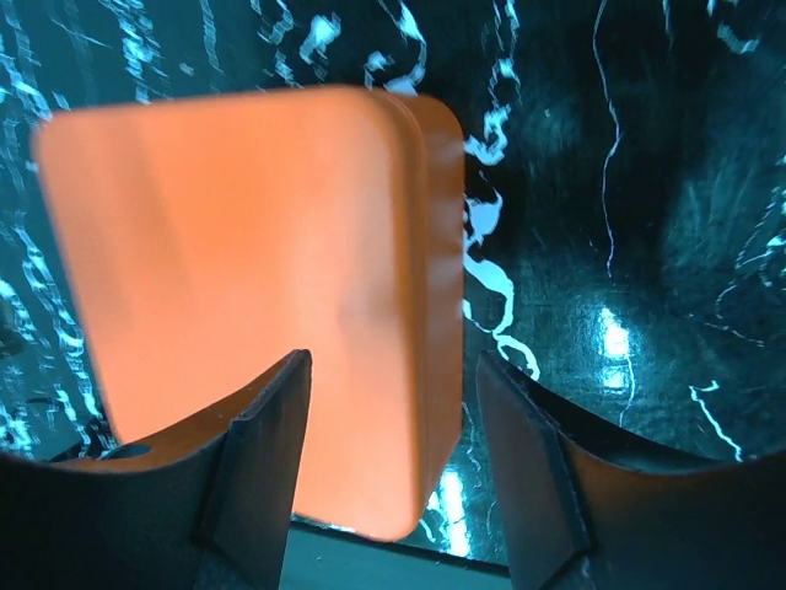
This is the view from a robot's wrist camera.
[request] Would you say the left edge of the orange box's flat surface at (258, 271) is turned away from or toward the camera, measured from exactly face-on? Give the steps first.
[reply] Normal (right, down, forward): x=-0.40, y=0.31, z=-0.86
Result: away
